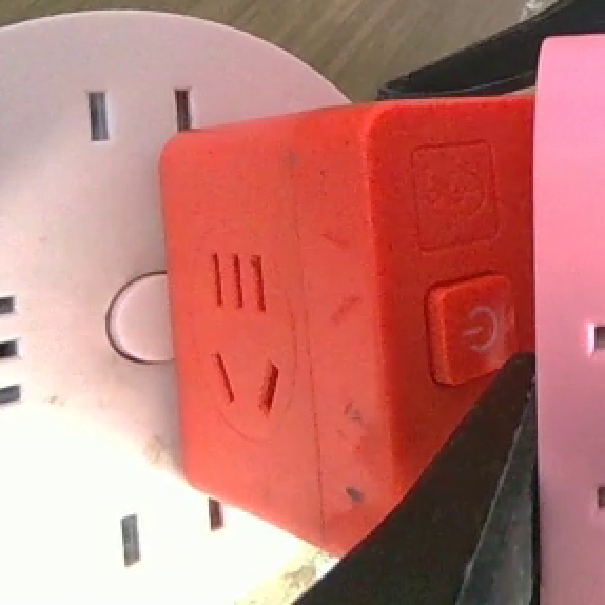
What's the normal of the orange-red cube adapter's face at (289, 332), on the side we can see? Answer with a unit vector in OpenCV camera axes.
x=-0.87, y=0.17, z=-0.45
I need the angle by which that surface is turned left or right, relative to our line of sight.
63 deg left.
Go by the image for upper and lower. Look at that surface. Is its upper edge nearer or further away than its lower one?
Nearer.
